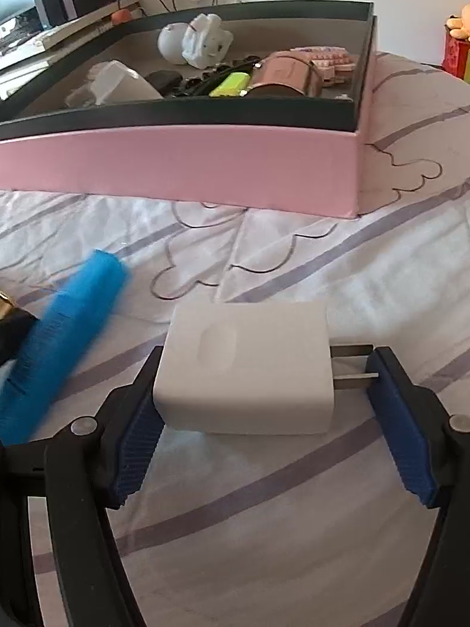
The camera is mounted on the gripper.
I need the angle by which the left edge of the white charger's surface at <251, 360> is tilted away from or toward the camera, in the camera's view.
away by 7°
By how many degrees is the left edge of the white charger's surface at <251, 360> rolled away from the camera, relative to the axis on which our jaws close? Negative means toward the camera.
4
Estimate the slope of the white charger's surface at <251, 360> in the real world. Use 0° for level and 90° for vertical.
11°
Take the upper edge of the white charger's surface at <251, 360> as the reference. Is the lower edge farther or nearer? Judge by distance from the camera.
nearer
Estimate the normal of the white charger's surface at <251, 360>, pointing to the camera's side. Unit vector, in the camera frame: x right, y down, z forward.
(-0.12, -0.68, -0.73)
